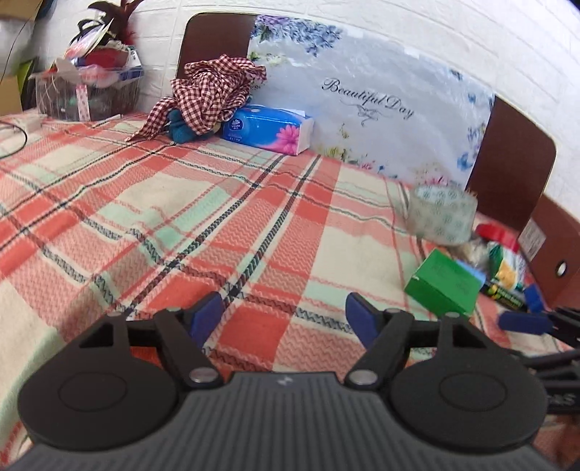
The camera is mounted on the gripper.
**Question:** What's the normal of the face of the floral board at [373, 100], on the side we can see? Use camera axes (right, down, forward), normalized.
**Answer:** [-0.22, 0.46, -0.86]

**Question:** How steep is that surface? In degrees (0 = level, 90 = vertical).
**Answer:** 87 deg.

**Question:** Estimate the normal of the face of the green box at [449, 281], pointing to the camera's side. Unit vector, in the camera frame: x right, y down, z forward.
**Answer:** [0.20, -0.79, -0.58]

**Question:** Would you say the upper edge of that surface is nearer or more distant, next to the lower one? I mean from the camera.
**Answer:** More distant.

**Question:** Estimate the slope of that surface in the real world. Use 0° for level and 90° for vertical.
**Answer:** 2 deg.

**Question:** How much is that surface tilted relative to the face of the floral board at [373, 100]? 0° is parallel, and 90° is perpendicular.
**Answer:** 85 deg.

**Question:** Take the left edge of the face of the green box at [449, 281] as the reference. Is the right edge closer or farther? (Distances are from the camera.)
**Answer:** Farther.

